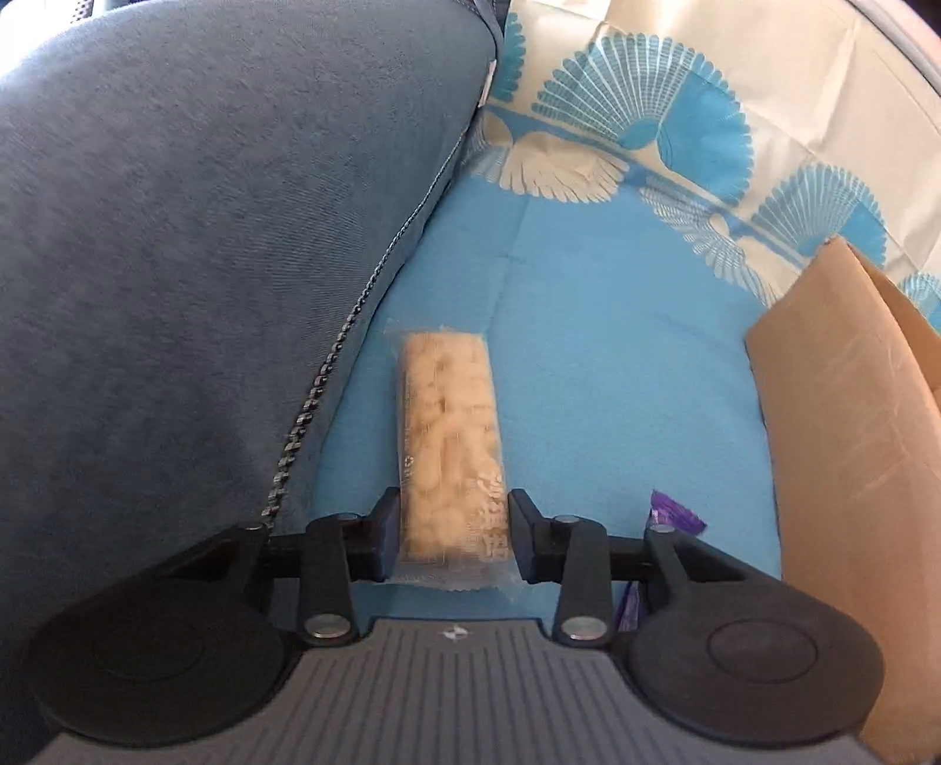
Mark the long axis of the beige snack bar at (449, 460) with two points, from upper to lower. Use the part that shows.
(451, 330) and (448, 590)
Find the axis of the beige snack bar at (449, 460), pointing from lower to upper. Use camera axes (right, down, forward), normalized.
[-0.01, -0.86, 0.51]
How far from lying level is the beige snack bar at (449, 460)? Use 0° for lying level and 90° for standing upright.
6 deg.
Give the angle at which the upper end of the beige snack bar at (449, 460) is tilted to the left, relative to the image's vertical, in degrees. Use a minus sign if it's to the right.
-1
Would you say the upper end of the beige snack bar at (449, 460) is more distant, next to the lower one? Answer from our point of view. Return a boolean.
True
